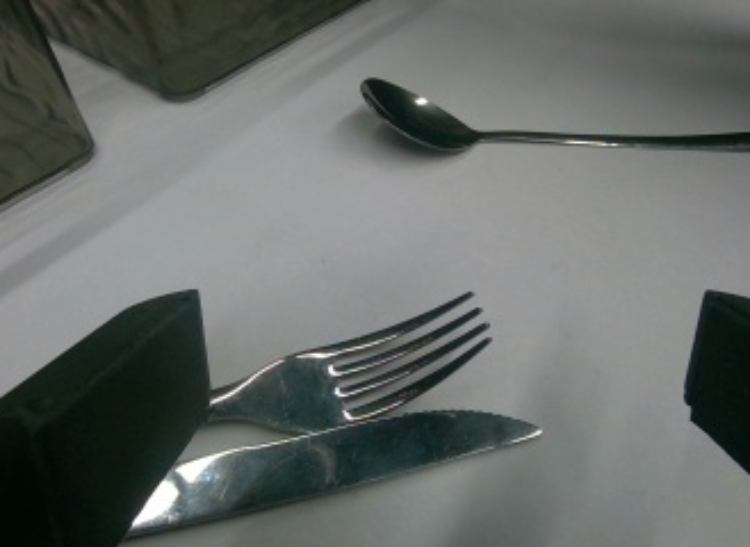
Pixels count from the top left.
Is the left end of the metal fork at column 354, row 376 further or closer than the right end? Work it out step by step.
Ends: left column 208, row 418; right column 490, row 337
Axis, right to left (right, down, forward): (-0.94, 0.21, -0.28)
Result: closer
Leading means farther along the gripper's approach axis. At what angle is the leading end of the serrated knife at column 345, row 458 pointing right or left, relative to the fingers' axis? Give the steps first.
Ends: right column 537, row 416; left column 127, row 504
Axis, left to right (right, down, forward): (0.97, -0.13, 0.19)
Fingers: (0.05, -0.30, 0.95)
Result: 75° right
